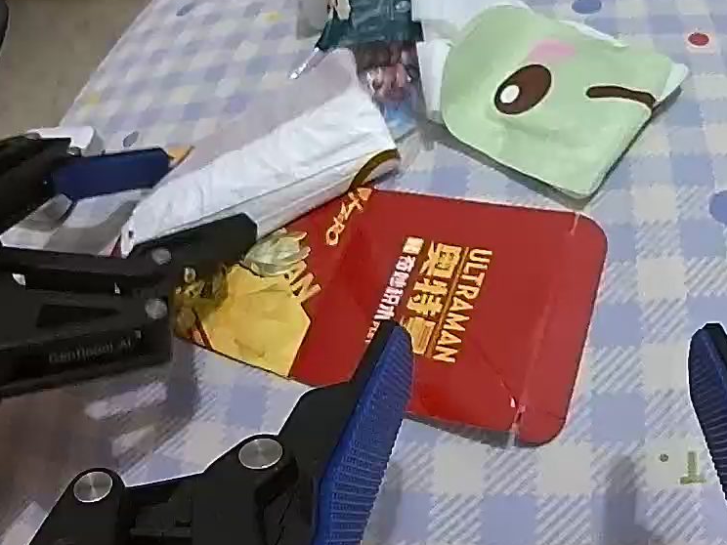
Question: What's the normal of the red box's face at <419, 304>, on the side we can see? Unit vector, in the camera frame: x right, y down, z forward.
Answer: (-0.33, -0.51, -0.79)

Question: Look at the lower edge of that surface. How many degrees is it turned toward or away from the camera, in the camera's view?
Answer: 29° toward

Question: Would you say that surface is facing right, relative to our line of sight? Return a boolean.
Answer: false

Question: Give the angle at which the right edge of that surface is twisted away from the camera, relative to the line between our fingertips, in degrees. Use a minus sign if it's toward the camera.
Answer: -5

